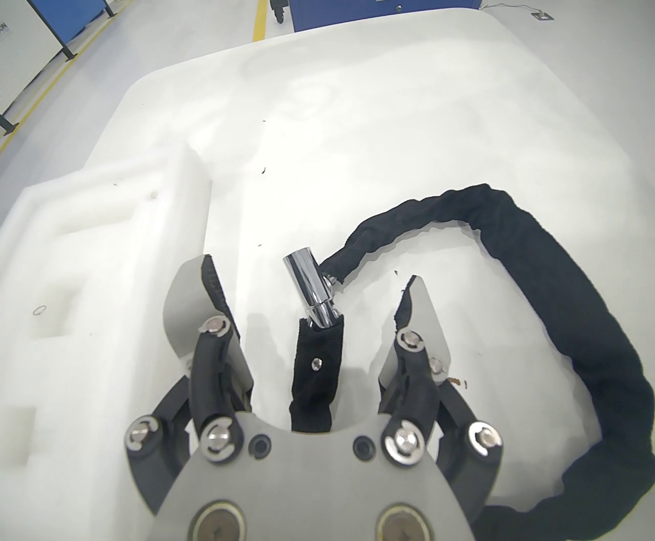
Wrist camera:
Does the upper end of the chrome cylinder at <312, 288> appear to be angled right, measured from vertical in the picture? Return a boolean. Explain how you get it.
Ends: upper <296, 250>; lower <329, 327>
Result: false

